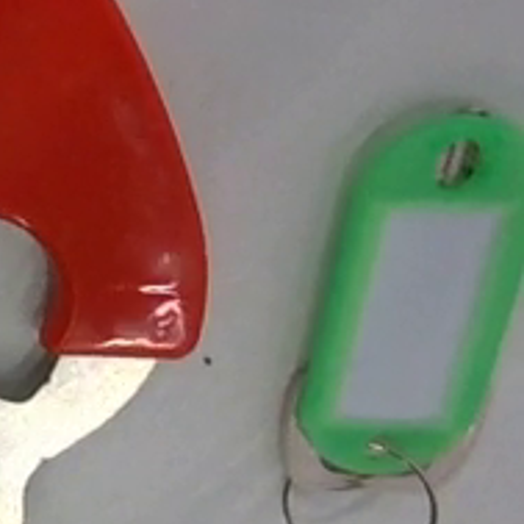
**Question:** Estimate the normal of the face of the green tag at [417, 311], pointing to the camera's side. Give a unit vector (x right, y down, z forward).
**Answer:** x=0.34, y=0.32, z=-0.89

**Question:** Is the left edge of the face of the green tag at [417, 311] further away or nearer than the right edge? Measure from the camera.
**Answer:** nearer

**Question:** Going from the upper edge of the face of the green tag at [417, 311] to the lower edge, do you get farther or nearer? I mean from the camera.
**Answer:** farther

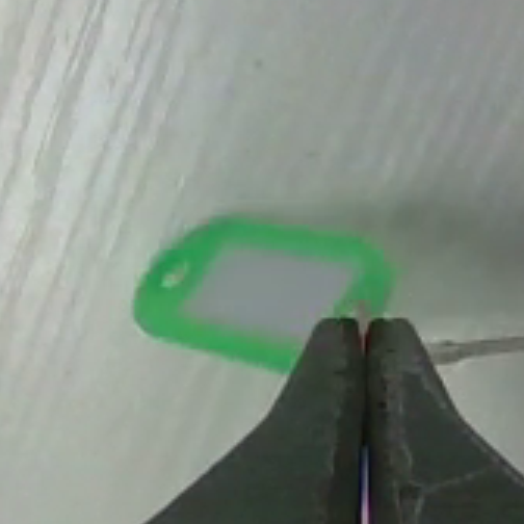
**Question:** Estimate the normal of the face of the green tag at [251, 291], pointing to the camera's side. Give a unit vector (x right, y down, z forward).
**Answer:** x=-0.21, y=0.27, z=-0.94

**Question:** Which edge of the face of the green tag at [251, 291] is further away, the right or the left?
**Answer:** the left edge

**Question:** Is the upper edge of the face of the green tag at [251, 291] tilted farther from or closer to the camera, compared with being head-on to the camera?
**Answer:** closer to the camera

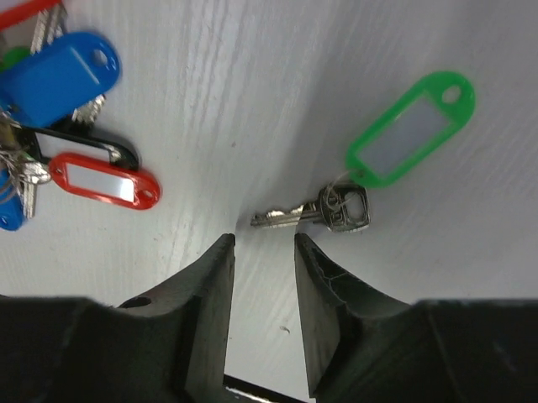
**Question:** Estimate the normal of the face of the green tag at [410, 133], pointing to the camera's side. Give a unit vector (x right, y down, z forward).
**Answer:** x=-0.19, y=0.53, z=-0.83

